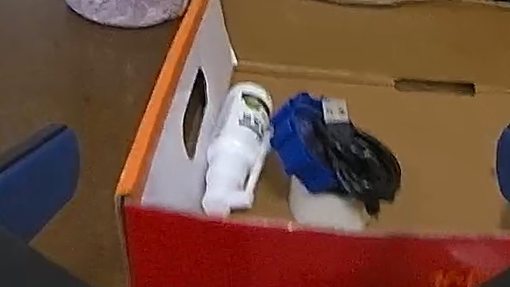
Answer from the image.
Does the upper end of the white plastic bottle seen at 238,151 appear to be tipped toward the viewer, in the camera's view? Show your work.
Ends: upper 255,83; lower 221,219
Axis, lower to upper (right, down, forward): x=0.16, y=-0.71, z=0.69
Result: No.
